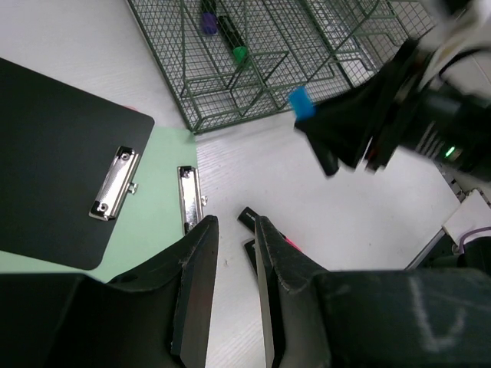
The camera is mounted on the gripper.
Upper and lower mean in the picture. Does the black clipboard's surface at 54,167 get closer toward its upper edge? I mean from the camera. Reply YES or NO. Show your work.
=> Normal (right, down, forward): x=0.40, y=-0.35, z=-0.85
Result: NO
